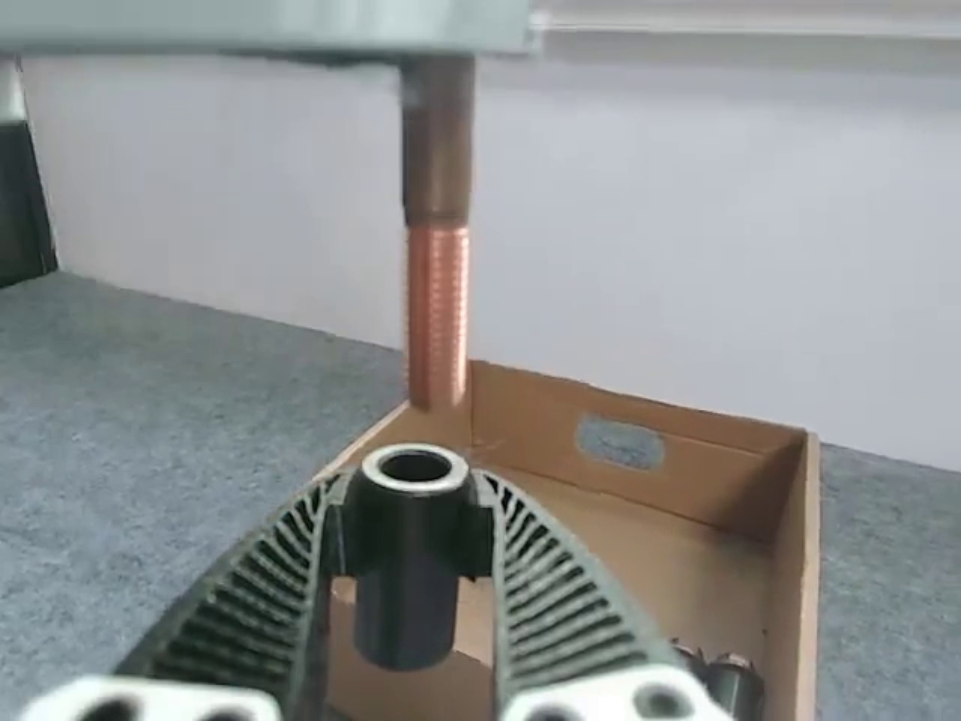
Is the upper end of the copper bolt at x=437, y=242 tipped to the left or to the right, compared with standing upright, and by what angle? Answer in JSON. {"direction": "none", "degrees": 0}
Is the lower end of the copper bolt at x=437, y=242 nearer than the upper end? No
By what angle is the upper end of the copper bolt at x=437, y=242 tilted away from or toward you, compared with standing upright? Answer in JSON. {"direction": "away", "degrees": 1}
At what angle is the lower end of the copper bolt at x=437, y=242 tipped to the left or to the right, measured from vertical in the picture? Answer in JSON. {"direction": "left", "degrees": 1}
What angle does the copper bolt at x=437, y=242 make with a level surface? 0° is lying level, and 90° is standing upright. 89 deg
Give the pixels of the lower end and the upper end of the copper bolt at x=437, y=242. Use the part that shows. x=435, y=410 and x=438, y=56
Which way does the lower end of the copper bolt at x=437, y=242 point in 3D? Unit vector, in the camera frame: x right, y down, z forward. (-0.04, 0.92, 0.40)
